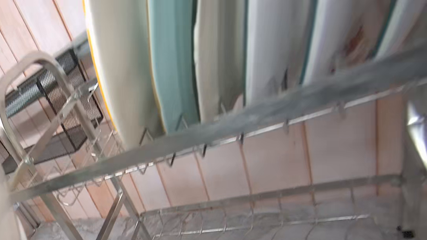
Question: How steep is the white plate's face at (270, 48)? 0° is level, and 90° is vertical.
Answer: 83 degrees

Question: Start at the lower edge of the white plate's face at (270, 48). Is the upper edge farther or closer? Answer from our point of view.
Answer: closer

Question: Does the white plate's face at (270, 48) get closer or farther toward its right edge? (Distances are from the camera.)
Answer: farther

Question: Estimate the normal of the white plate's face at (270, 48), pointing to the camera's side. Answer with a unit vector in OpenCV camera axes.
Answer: x=0.41, y=0.41, z=-0.81

